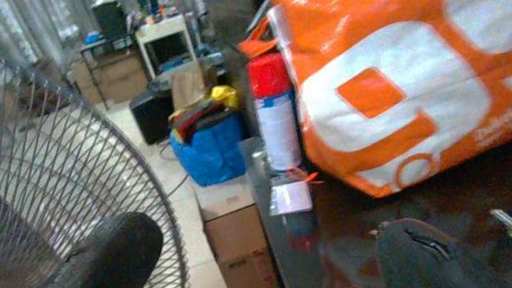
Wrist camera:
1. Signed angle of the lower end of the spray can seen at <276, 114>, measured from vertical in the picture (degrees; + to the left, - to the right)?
-10
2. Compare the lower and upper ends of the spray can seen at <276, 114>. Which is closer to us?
Upper.
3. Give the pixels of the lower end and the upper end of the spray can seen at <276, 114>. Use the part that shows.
<286, 170> and <265, 55>
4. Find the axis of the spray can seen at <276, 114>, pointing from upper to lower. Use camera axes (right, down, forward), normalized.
[0.20, 0.88, 0.44]
